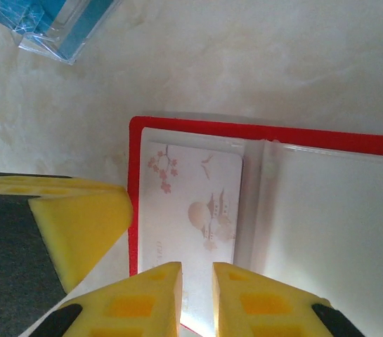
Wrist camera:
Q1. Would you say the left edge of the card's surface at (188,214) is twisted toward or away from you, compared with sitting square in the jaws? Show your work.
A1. Normal (right, down, forward): (-0.62, 0.05, -0.78)
Line between the fingertips: (1.00, 0.00, -0.01)
Result: Away.

